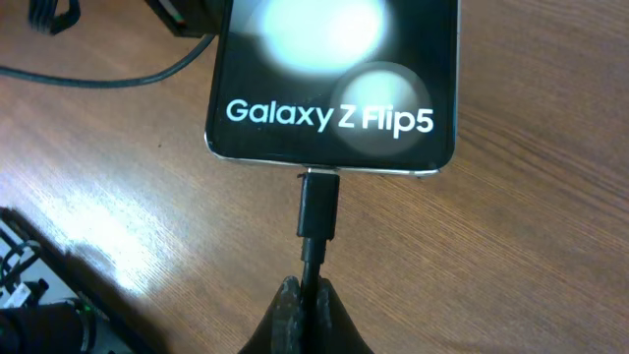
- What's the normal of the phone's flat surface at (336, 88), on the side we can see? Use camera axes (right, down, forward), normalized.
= (-0.07, -0.08, -0.99)
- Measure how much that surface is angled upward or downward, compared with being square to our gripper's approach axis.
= 29° upward
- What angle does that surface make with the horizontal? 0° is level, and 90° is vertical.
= 14°
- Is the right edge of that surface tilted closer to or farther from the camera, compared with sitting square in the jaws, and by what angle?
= 4° closer to the camera
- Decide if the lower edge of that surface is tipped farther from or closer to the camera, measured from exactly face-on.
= closer to the camera
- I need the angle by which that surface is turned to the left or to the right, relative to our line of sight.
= 0°
